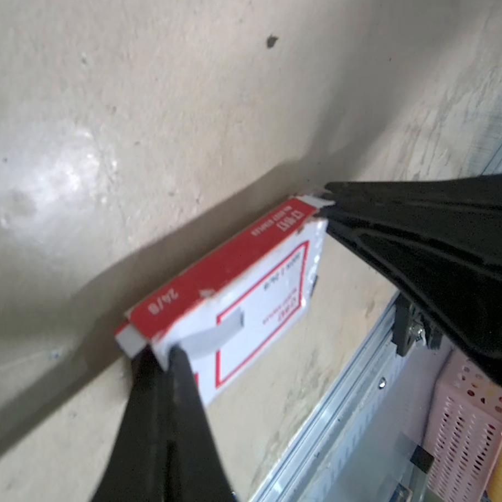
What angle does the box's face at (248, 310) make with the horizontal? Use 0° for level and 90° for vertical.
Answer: 0 degrees
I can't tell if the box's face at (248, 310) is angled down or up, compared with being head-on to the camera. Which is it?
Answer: Down
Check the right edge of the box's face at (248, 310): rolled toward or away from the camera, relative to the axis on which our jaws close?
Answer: Away from the camera
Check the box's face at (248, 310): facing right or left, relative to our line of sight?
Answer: Right
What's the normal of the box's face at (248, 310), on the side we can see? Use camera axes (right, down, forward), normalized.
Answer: [0.76, 0.41, -0.50]
